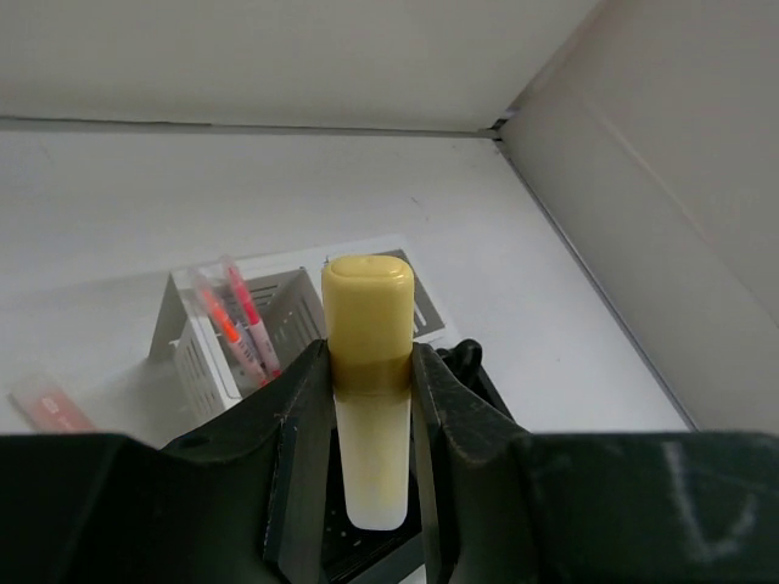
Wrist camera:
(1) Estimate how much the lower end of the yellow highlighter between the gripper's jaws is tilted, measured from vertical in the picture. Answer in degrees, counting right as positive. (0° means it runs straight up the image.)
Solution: 4
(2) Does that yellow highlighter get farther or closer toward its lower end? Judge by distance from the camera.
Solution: farther
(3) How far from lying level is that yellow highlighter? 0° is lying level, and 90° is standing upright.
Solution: 55 deg
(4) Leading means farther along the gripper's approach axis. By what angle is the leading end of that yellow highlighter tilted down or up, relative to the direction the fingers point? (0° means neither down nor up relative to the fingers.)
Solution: 75 deg up
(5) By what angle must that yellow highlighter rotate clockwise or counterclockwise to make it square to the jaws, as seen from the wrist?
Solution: turn it 1 deg clockwise
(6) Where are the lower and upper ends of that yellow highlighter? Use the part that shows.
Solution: (380, 530) and (363, 256)
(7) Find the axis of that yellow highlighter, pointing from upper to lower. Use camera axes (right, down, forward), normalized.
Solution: (0.02, 0.82, 0.57)
